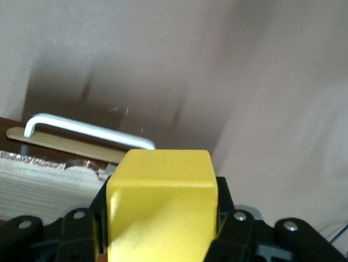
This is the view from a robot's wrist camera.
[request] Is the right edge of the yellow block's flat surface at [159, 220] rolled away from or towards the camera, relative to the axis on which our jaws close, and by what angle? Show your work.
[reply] Normal (right, down, forward): (-0.02, 0.24, -0.97)
Line between the fingertips: (1.00, -0.01, -0.04)
Result: Away by 1°.
